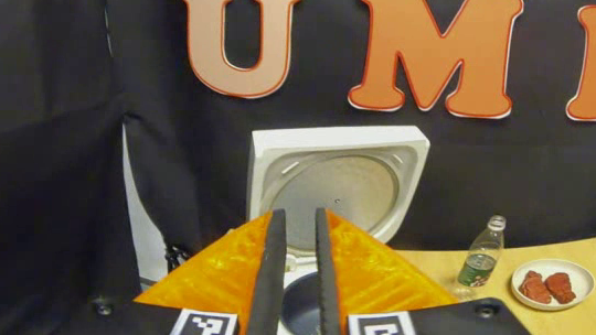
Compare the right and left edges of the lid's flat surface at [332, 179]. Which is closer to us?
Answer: left
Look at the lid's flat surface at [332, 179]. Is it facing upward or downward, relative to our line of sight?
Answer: down
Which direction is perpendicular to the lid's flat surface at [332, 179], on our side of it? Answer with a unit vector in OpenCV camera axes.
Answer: x=0.30, y=0.55, z=-0.78
